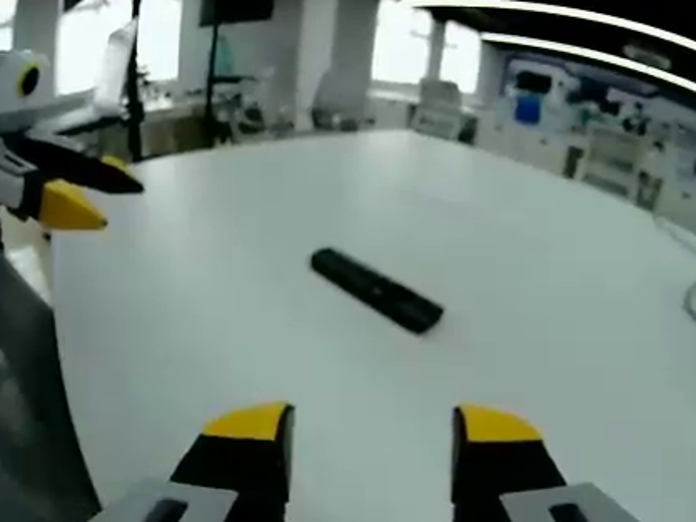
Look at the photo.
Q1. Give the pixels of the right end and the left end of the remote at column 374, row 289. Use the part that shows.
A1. column 437, row 324 and column 312, row 253

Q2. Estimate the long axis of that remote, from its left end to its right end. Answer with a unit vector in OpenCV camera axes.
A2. [0.71, 0.39, -0.58]

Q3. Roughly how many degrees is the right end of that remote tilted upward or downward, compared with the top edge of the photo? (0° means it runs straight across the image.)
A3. 29° down

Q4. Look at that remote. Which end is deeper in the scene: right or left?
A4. left

